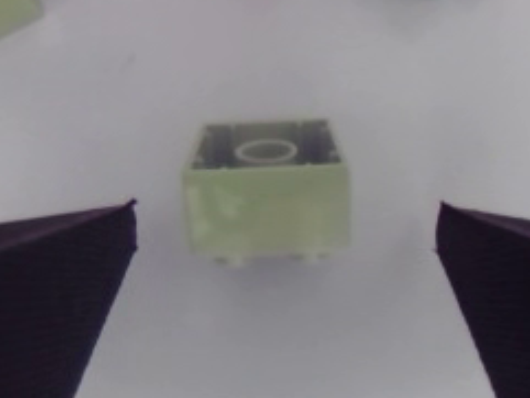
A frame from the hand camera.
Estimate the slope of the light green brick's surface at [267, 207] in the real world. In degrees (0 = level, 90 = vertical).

28°

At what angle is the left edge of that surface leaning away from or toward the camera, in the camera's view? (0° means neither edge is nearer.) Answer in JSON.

{"direction": "none", "degrees": 0}

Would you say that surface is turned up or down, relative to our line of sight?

Down

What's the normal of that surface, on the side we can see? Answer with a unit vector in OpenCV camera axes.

[-0.01, 0.35, -0.94]

